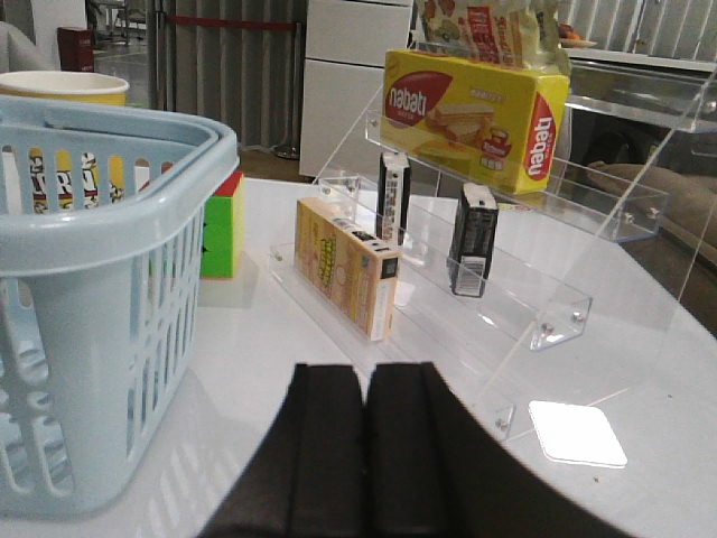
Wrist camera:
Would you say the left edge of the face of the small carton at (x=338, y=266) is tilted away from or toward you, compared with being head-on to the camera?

away from me

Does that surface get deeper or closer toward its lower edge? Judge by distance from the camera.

deeper

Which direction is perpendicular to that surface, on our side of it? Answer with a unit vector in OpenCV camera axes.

[-0.85, 0.14, -0.51]

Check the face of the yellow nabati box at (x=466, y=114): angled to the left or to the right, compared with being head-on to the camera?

to the left

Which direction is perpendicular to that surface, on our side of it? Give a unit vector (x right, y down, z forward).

[-0.84, 0.17, -0.51]

